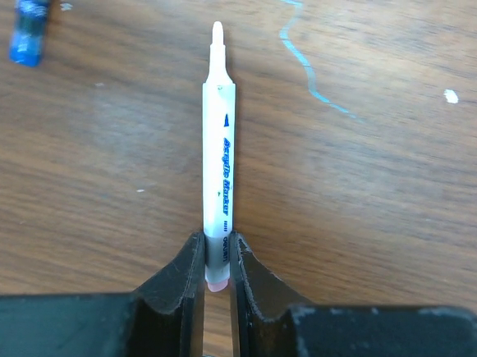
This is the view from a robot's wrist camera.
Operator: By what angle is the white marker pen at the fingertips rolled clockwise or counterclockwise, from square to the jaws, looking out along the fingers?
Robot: 0 deg.
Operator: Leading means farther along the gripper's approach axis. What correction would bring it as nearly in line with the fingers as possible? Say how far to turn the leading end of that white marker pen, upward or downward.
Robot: Turn it 57 deg down.
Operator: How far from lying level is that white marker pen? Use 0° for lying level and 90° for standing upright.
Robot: 4 deg.
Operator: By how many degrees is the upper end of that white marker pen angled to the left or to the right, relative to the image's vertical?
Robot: 0 deg.
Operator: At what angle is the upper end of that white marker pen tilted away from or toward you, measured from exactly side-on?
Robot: 12 deg toward.
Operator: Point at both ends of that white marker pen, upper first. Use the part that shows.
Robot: (218, 21) and (218, 290)
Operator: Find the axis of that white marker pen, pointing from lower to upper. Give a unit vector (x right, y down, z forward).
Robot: x=0.02, y=-0.97, z=-0.23
